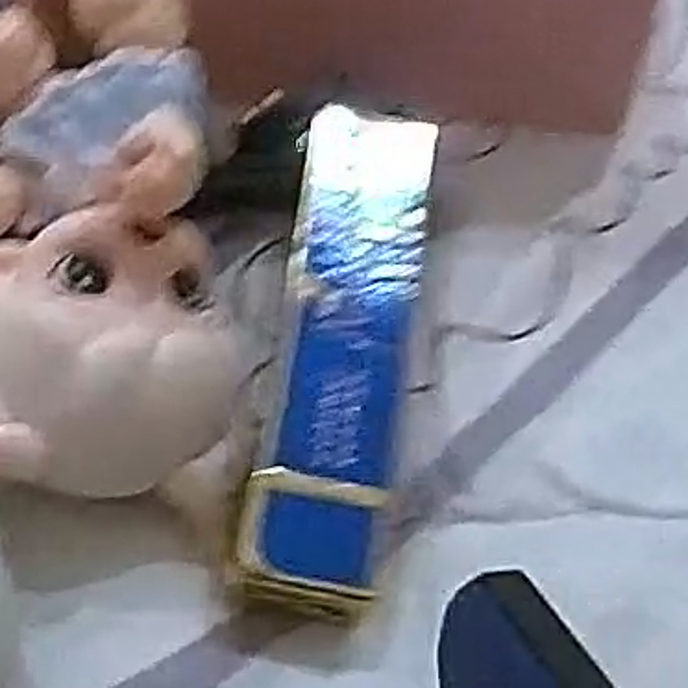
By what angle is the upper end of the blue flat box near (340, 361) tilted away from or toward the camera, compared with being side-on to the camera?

away by 28°

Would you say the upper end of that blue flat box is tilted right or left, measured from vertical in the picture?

right

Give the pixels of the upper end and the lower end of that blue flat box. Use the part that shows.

(374, 110) and (294, 610)

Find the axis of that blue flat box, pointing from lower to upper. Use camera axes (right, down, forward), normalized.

x=0.14, y=-0.88, z=0.46

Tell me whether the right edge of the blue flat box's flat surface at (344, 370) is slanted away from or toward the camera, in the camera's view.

away

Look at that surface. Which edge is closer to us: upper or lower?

lower

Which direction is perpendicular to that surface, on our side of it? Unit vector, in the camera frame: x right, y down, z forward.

x=0.21, y=-0.43, z=-0.88

